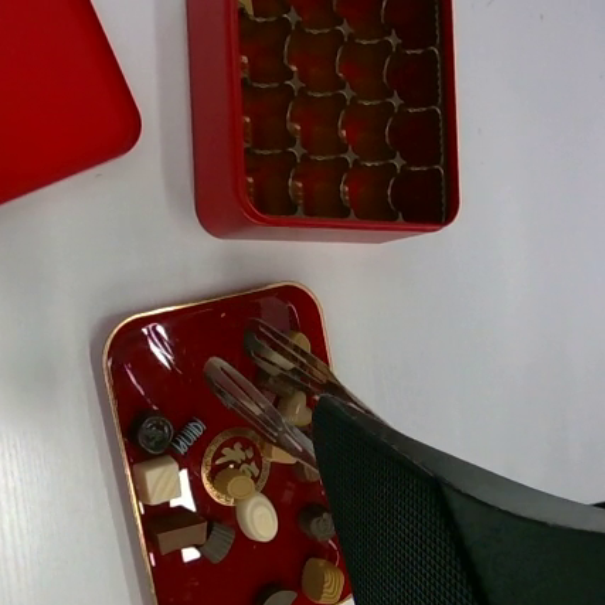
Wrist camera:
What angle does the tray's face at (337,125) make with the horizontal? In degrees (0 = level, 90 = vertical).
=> 3 degrees
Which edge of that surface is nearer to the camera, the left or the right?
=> Left
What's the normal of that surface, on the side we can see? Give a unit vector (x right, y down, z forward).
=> [0.58, -0.04, -0.82]
